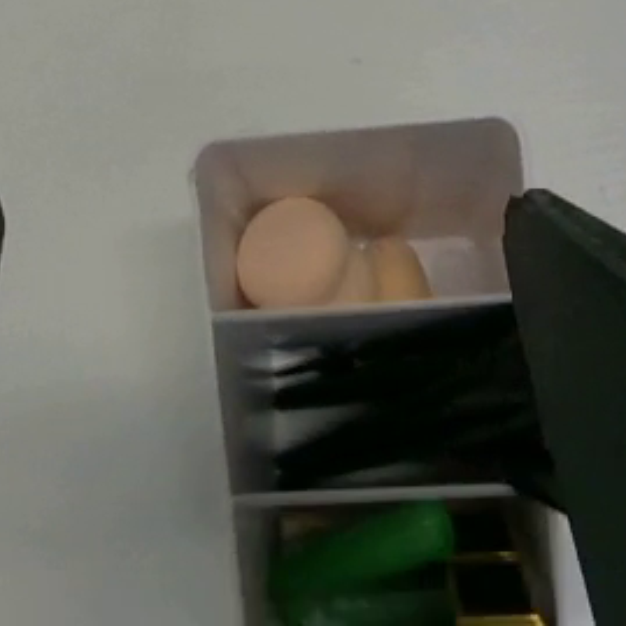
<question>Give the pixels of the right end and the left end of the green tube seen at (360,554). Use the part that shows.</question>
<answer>(451,525) and (268,584)</answer>
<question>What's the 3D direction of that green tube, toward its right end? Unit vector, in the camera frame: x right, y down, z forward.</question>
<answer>x=0.90, y=-0.35, z=-0.26</answer>
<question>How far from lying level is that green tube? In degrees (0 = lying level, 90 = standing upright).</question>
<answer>13°</answer>
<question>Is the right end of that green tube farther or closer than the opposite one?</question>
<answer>closer</answer>
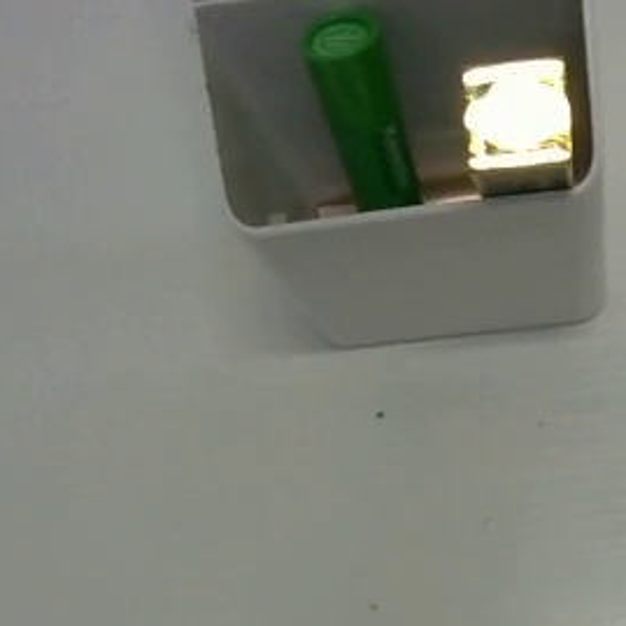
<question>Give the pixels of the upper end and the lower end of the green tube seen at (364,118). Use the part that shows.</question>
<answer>(336,15) and (389,212)</answer>
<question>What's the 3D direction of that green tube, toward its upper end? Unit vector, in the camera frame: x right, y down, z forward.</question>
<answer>x=-0.27, y=-0.72, z=-0.63</answer>
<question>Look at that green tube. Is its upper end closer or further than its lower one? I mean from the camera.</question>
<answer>closer</answer>
